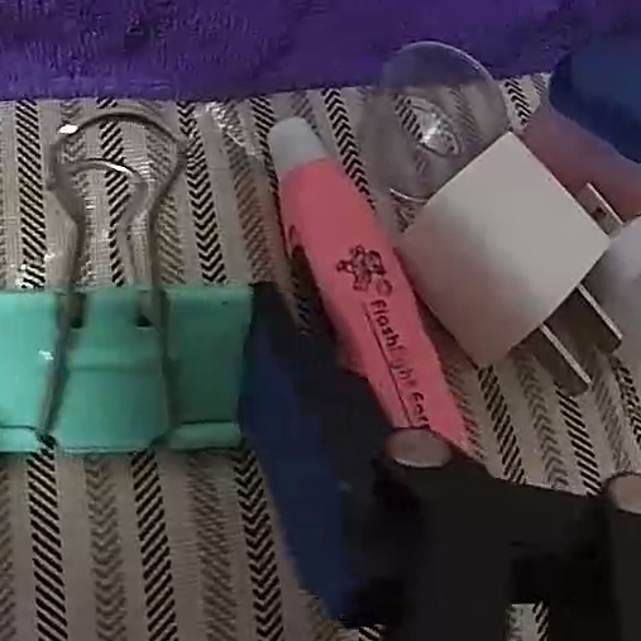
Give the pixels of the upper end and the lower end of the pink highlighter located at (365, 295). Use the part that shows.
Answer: (272, 125) and (450, 466)
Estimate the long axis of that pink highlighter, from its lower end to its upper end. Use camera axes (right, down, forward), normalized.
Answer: [-0.43, -0.85, 0.30]
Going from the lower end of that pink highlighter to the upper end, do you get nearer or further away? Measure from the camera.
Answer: Further away.
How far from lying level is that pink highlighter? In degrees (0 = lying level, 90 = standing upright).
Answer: 4°.
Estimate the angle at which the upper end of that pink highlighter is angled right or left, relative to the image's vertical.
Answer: 27° left.
